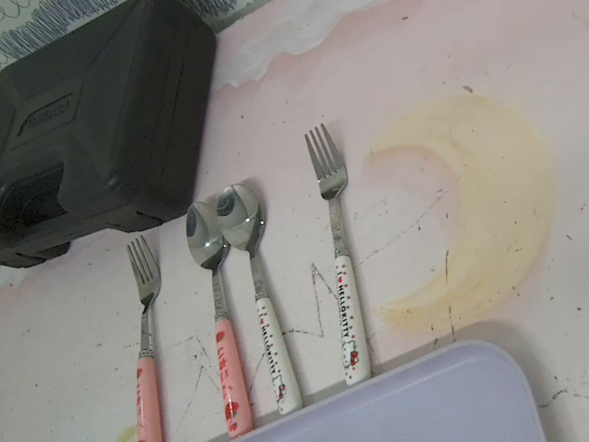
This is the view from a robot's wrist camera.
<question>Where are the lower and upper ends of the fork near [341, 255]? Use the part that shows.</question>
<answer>[359, 382] and [323, 124]</answer>
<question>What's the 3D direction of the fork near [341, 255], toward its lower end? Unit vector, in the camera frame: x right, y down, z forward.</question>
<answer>x=0.07, y=0.81, z=-0.58</answer>
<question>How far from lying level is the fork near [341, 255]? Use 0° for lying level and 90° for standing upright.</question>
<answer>1°</answer>
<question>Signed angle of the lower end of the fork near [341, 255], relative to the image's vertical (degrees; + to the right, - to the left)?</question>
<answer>8</answer>
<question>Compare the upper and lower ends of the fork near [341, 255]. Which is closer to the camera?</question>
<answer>lower</answer>
